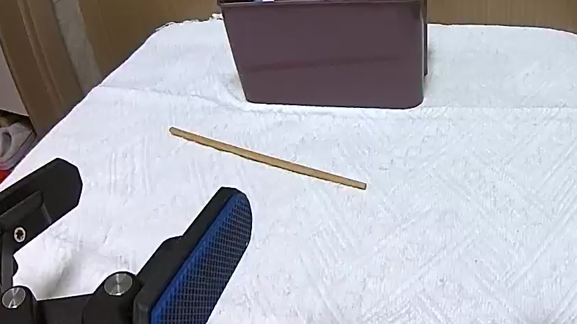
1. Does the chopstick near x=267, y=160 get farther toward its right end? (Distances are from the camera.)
no
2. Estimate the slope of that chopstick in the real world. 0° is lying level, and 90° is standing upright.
0 deg
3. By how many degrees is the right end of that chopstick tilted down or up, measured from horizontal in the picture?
down by 16 deg
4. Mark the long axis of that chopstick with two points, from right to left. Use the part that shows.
x=366, y=186 and x=169, y=129
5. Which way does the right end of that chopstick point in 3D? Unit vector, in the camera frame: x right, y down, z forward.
x=0.83, y=0.21, z=-0.52
